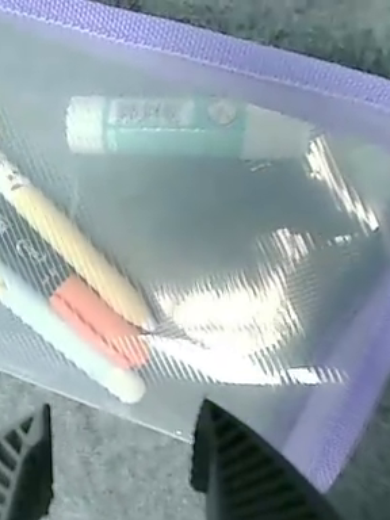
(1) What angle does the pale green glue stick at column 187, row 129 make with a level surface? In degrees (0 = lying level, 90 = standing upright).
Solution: 4°
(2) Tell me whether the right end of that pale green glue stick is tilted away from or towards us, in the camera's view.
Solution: towards
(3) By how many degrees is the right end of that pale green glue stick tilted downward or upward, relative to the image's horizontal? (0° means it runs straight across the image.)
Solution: 4° down
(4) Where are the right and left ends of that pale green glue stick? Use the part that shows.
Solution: column 313, row 137 and column 66, row 121
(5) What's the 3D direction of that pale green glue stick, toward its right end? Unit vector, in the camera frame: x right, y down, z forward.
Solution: x=0.99, y=0.12, z=-0.11
